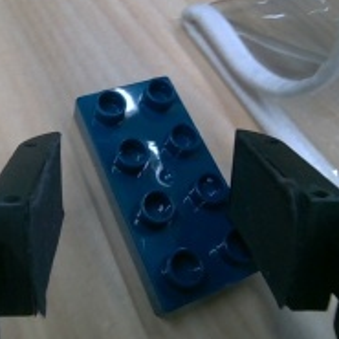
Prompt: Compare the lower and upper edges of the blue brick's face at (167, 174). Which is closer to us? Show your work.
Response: Normal (right, down, forward): [0.26, -0.36, -0.89]
Result: Lower.

